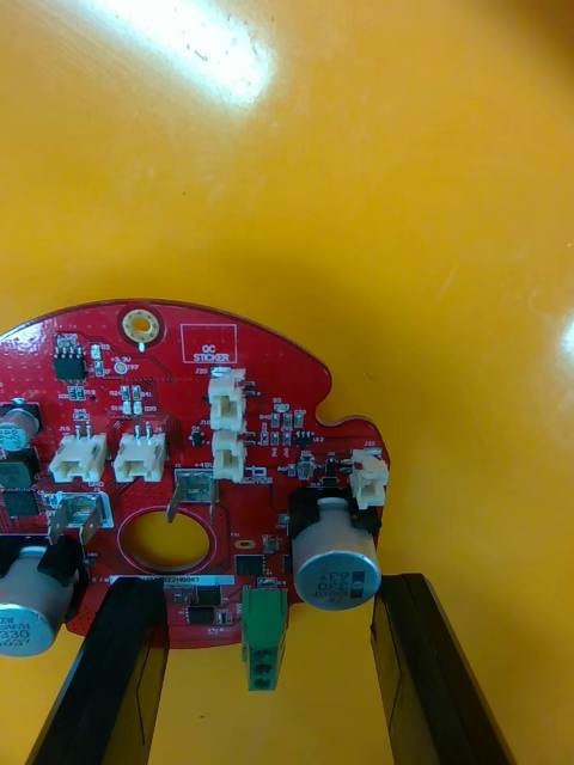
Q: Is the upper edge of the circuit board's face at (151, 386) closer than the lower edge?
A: Yes
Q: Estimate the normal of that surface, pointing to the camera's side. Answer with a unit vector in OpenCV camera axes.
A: (0.05, 0.46, -0.88)
